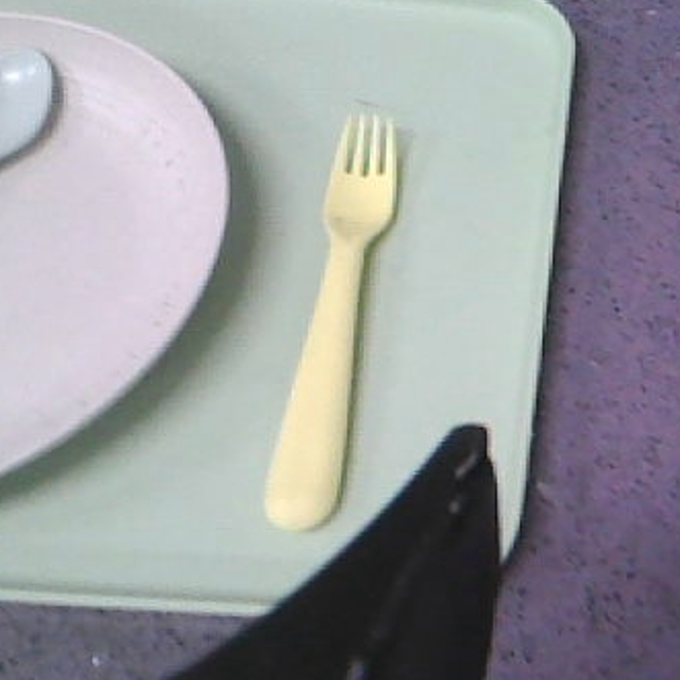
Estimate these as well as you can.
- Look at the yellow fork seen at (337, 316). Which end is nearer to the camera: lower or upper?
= lower
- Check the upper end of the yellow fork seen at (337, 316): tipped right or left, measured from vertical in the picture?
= right
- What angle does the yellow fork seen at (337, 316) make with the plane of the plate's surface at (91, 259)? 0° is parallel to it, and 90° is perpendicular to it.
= 2 deg
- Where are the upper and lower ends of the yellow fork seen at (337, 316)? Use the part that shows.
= (376, 116) and (294, 529)
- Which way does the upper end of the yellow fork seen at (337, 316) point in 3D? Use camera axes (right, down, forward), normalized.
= (0.14, -0.88, 0.46)
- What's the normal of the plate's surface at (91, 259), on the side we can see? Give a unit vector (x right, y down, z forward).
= (-0.17, -0.45, -0.88)
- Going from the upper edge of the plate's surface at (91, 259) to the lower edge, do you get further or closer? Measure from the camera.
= closer
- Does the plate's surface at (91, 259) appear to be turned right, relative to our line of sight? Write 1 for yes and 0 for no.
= 0
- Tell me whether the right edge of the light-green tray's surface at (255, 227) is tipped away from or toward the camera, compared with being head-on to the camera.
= toward
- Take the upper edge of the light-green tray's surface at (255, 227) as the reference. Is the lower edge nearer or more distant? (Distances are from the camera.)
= nearer
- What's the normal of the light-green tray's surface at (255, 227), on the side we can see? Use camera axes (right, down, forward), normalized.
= (-0.17, -0.45, -0.88)
